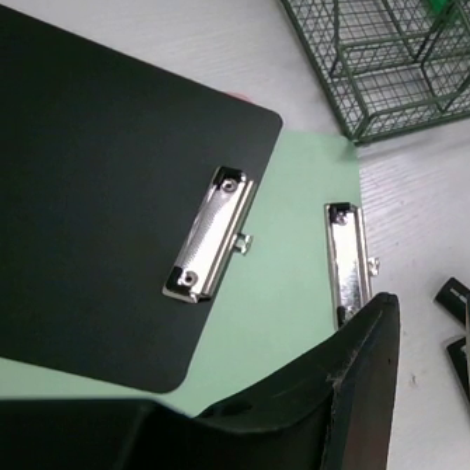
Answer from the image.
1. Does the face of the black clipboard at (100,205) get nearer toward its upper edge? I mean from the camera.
No.
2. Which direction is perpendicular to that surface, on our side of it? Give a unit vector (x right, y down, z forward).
(0.06, -0.35, -0.93)
